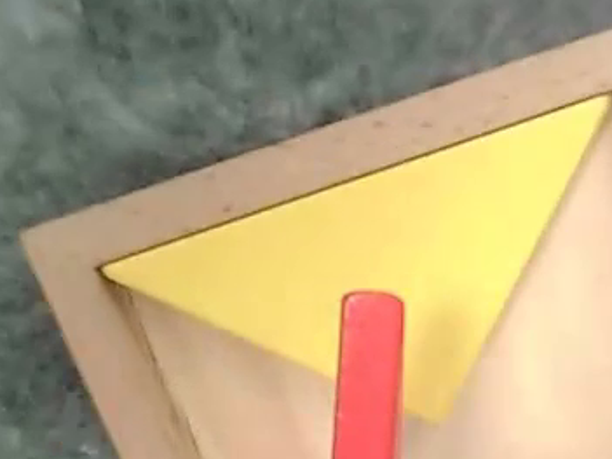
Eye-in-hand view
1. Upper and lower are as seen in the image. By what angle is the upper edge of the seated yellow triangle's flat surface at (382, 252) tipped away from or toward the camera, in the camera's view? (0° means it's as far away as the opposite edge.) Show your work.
Normal (right, down, forward): x=-0.04, y=0.06, z=-1.00
Result: 5° toward the camera
